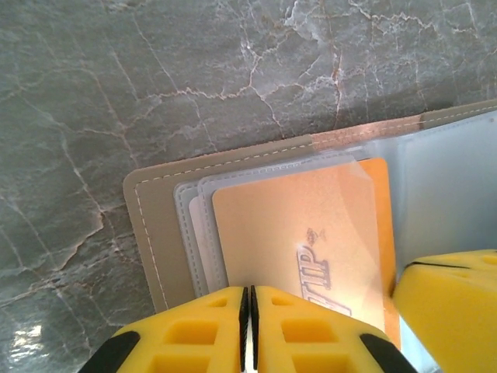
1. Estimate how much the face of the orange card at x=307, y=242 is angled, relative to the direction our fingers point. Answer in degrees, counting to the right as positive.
14
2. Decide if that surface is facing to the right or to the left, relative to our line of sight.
To the right.
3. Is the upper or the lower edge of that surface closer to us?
The upper edge.
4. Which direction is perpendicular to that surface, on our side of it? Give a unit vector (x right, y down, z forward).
(0.22, 0.13, -0.97)
